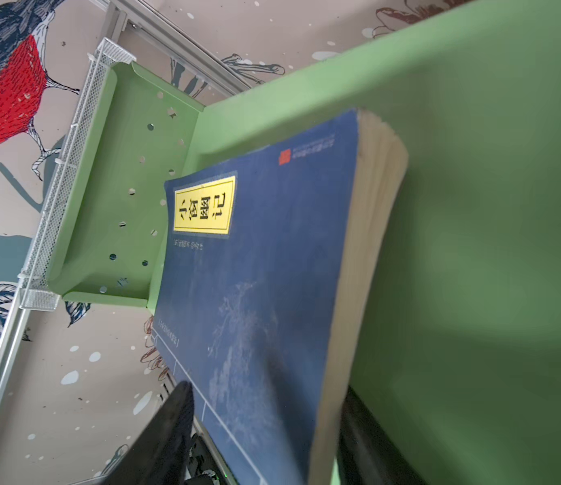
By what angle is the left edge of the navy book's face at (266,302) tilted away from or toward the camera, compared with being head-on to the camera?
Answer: 53 degrees away
